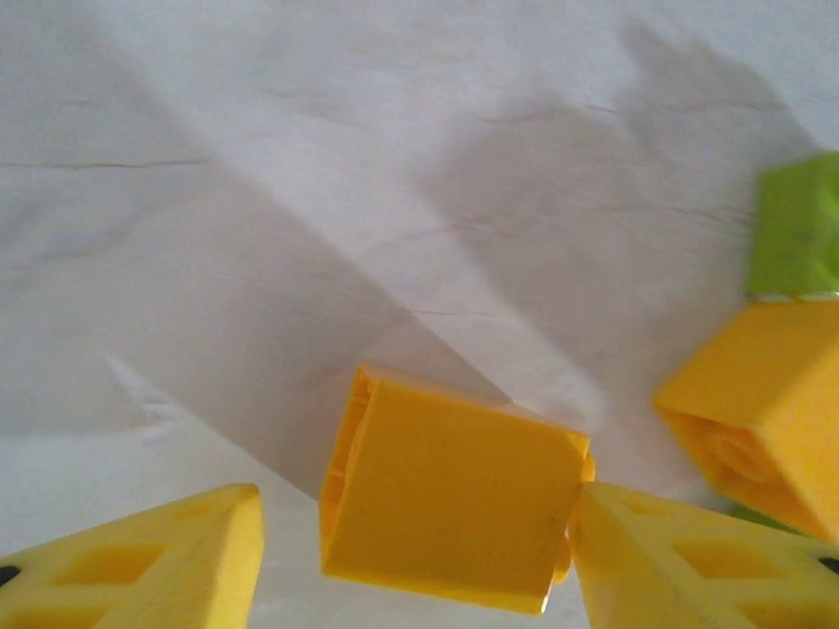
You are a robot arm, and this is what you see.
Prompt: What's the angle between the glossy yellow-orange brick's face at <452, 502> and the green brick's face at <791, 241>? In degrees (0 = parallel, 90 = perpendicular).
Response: 86 deg

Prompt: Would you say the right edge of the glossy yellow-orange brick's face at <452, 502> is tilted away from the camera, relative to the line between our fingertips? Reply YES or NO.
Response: YES

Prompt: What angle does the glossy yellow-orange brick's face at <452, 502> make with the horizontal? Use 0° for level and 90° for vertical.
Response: 5 deg

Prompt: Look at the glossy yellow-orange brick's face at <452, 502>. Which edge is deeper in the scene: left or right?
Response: The right edge

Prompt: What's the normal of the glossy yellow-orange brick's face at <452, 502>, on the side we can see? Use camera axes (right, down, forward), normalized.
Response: x=0.16, y=-0.07, z=-0.99

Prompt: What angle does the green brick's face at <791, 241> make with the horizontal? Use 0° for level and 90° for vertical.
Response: 89 deg

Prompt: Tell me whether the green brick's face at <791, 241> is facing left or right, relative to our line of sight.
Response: Left

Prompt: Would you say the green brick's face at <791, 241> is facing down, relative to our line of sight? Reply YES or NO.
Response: NO

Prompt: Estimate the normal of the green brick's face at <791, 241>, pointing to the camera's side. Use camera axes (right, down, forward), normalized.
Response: x=-0.97, y=-0.12, z=-0.22

